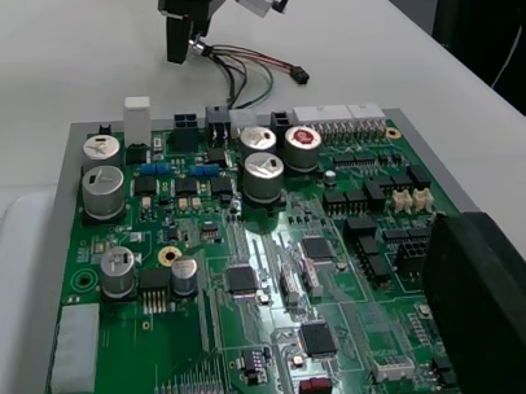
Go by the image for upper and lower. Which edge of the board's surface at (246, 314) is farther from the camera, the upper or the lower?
the upper edge
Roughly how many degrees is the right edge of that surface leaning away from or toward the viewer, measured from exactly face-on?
5° away from the viewer
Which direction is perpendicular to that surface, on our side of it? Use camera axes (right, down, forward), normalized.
(0.08, -0.72, -0.69)
